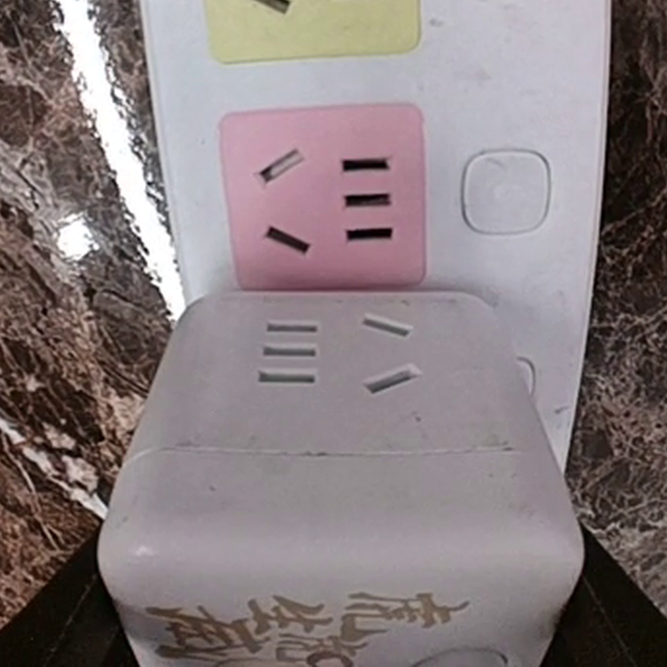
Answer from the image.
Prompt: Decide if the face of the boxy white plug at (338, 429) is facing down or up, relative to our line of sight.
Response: up

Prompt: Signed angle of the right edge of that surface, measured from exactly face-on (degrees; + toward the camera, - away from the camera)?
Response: -1

